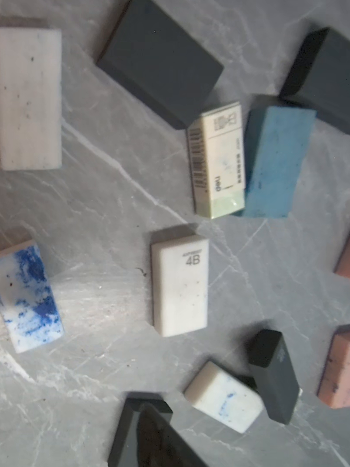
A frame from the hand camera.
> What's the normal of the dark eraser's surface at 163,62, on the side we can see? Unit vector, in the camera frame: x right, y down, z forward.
(0.53, 0.23, -0.81)
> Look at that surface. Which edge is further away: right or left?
The right edge
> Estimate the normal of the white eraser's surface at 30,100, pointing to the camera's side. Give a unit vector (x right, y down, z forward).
(0.54, 0.23, -0.81)
